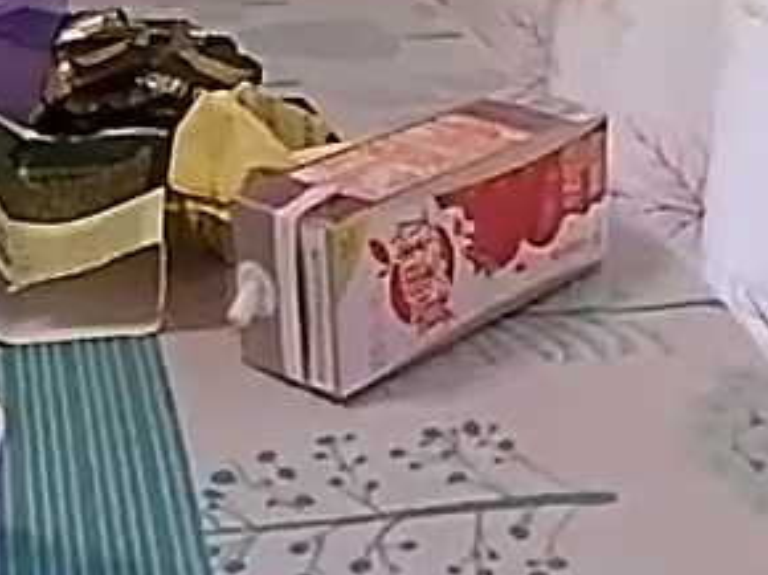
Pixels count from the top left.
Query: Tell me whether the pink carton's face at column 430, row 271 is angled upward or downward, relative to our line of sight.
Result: Down.
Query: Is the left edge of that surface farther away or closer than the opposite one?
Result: Closer.
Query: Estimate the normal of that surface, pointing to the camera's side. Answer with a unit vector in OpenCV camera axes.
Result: x=0.76, y=0.21, z=-0.61
